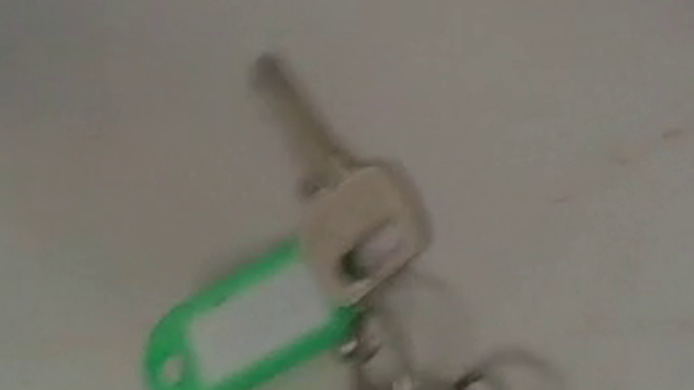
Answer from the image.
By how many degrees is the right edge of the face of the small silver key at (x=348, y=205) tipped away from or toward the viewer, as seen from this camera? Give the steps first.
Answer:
Normal (right, down, forward): x=-0.60, y=-0.01, z=-0.80
Result: Toward by 37°
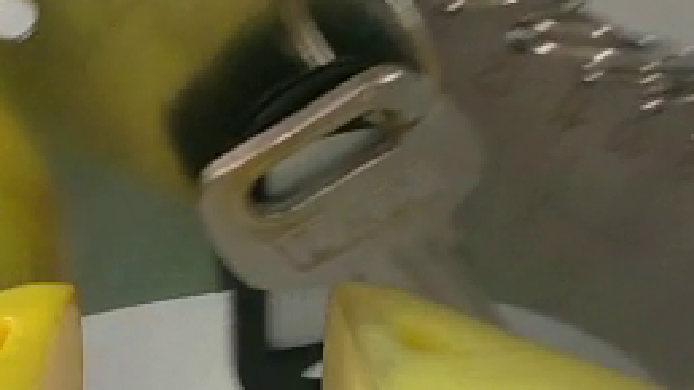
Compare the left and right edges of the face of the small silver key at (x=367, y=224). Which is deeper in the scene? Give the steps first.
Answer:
Normal (right, down, forward): x=0.36, y=0.63, z=-0.69
Result: Right
